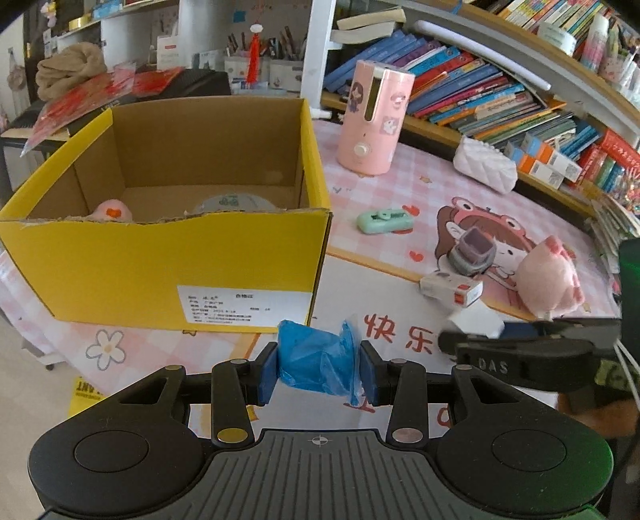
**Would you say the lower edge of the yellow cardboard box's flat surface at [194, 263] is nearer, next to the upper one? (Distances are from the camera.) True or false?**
false

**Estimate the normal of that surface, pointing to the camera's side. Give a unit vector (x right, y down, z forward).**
(0.10, 0.73, -0.68)

